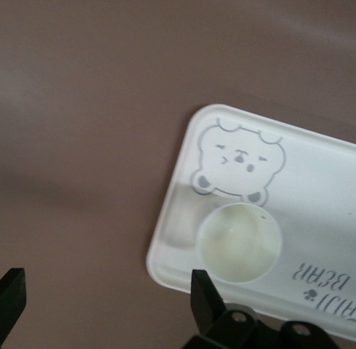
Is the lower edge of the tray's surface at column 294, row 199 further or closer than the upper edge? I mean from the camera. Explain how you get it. Normal (right, down, forward): (0.18, 0.11, -0.98)
Result: further
